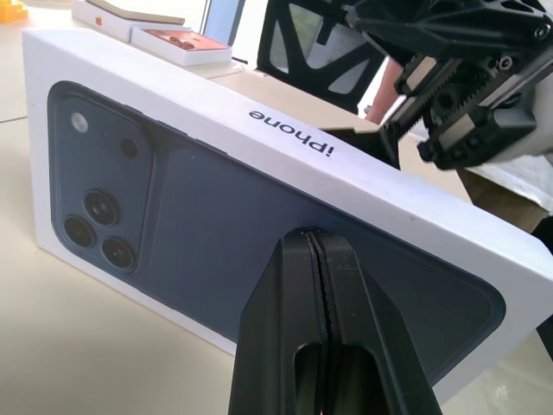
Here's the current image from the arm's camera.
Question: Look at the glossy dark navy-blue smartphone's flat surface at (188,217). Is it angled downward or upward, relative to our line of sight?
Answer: Downward

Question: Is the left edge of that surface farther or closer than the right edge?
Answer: Farther

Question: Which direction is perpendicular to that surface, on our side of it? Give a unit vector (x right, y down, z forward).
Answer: [-0.27, 0.41, -0.87]

